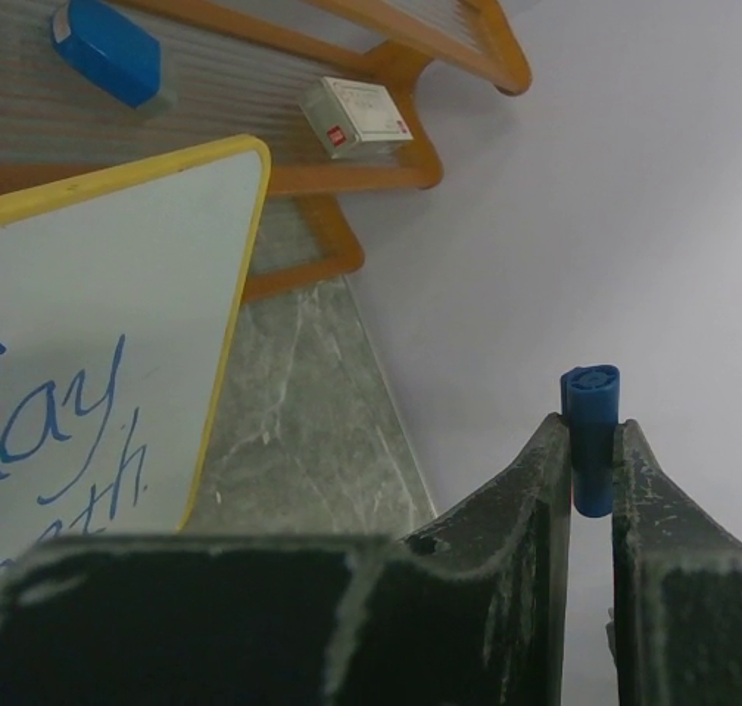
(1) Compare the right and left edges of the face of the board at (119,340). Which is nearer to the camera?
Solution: Left
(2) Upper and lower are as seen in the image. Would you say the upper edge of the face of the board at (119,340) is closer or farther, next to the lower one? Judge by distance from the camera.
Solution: Closer
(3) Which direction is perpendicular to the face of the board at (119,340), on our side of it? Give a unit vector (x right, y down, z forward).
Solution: x=0.90, y=0.40, z=-0.17
